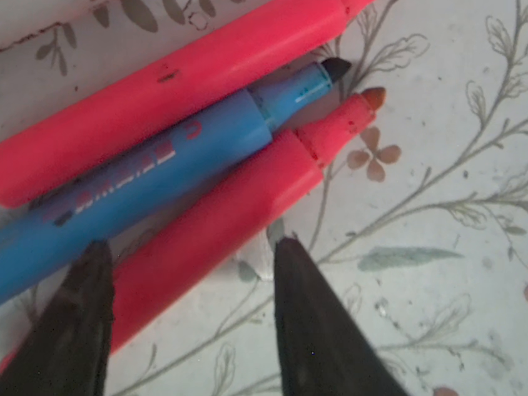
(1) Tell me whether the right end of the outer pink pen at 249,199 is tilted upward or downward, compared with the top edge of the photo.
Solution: upward
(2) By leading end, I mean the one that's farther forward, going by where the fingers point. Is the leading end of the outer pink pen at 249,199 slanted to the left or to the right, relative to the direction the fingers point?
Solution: to the right
